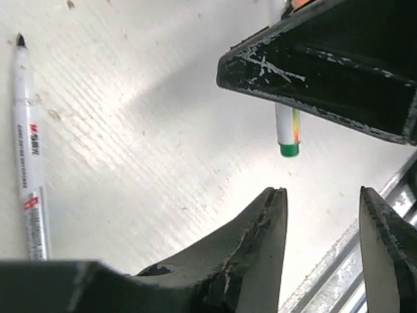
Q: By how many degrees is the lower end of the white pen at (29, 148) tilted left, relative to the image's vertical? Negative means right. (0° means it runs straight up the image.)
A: -5
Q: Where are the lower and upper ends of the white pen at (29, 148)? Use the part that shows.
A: (38, 260) and (19, 34)
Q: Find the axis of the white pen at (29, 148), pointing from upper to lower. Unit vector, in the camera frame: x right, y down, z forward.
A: [0.08, 1.00, 0.01]
